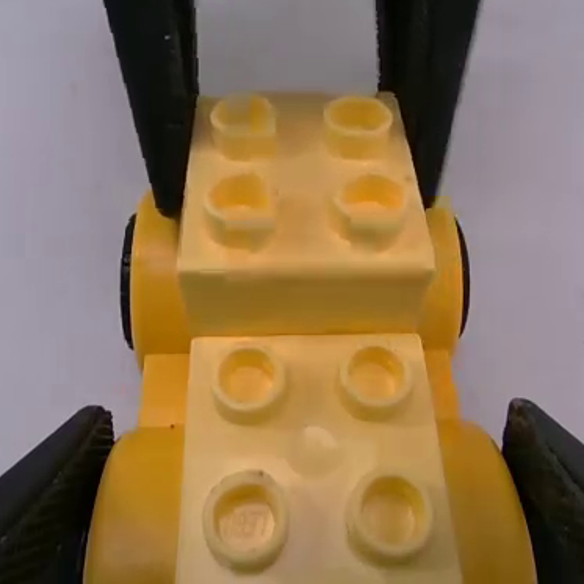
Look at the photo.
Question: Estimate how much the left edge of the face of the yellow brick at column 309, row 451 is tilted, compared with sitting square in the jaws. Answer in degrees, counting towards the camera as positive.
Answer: 2

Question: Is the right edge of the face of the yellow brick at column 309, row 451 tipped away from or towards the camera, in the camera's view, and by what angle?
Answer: Away from the camera by 2°

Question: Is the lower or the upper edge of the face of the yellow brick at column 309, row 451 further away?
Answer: The upper edge

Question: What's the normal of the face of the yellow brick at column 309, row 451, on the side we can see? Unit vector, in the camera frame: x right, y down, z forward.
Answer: (0.00, -0.52, -0.85)

